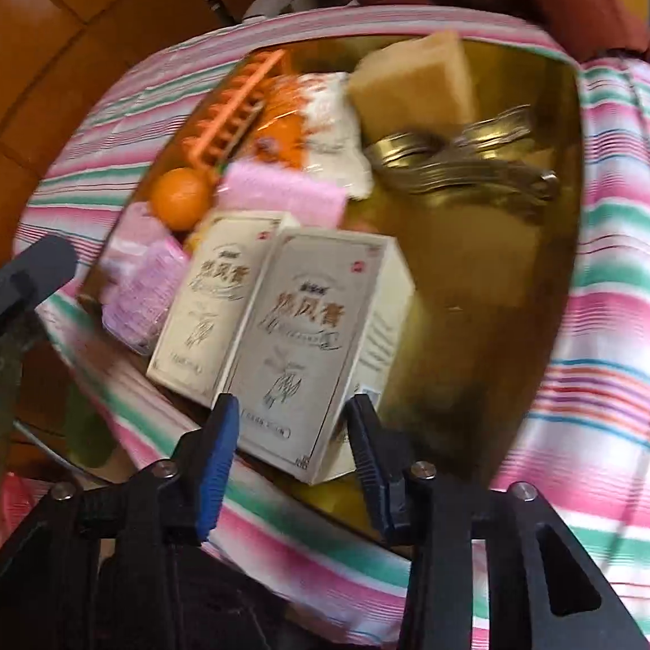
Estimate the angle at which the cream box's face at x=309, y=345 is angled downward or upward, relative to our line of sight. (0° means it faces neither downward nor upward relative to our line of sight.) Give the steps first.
Normal (right, down, forward): x=-0.40, y=-0.26, z=-0.88
Result: upward by 13 degrees
